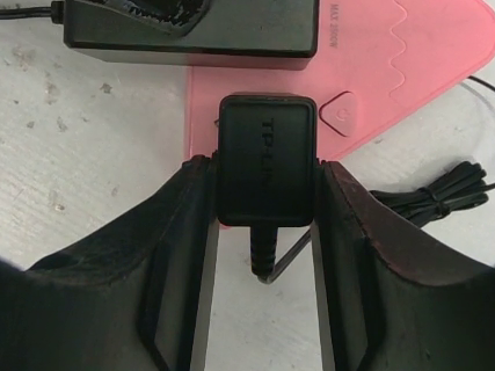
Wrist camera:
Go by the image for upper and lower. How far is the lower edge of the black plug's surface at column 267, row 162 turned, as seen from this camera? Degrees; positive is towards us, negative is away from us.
-6

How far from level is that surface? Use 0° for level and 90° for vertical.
11°

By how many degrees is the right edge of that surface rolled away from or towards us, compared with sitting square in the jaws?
away from us by 3°

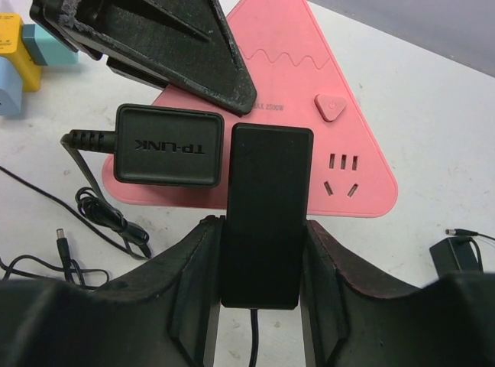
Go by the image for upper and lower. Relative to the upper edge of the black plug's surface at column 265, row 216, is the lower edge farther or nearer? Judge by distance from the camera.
farther

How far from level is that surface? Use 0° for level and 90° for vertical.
38°

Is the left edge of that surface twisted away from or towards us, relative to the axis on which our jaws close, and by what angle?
towards us by 2°

